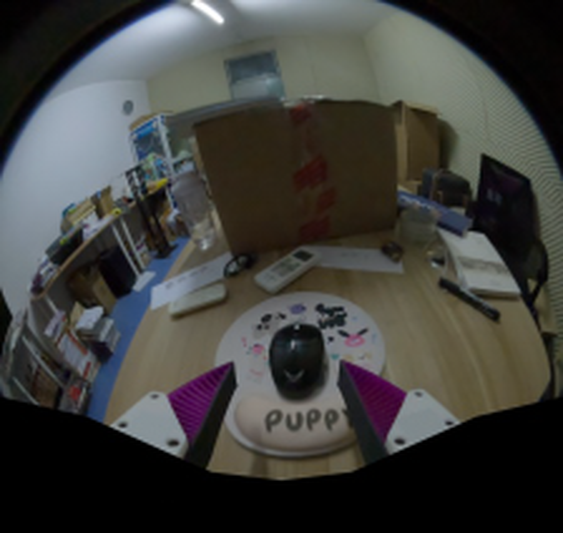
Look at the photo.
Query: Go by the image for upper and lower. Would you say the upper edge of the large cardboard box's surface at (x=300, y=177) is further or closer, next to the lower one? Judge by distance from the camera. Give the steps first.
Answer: Normal (right, down, forward): [0.14, 0.55, -0.82]
Result: closer
